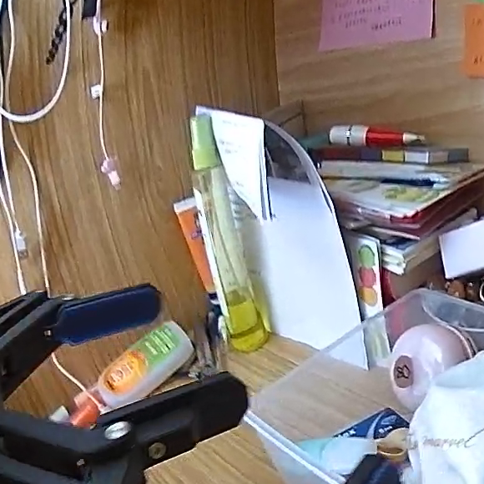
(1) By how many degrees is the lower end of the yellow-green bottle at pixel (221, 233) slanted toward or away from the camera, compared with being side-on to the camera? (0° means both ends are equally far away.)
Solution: Away by 15 deg.
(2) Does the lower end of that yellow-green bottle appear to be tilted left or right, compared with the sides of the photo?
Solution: Right.
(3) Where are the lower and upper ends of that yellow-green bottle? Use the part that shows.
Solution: (253, 350) and (201, 114)
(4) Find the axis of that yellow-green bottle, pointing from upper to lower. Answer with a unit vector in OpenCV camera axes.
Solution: [0.25, 0.93, 0.28]
